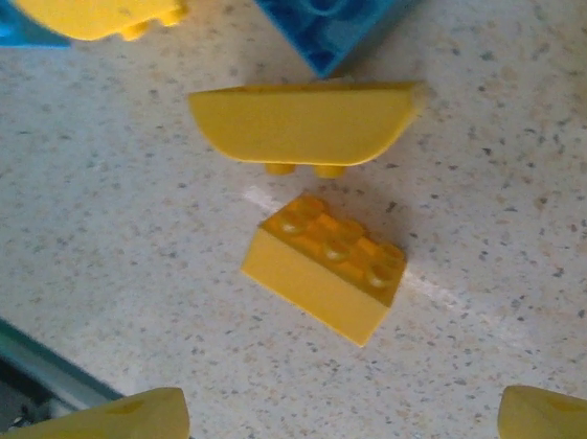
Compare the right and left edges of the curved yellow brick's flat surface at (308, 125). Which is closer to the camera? The right edge.
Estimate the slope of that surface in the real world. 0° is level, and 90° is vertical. 0 degrees.
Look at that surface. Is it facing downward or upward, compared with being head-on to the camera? Downward.
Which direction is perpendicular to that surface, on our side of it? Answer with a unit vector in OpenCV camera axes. x=-0.40, y=0.34, z=-0.85
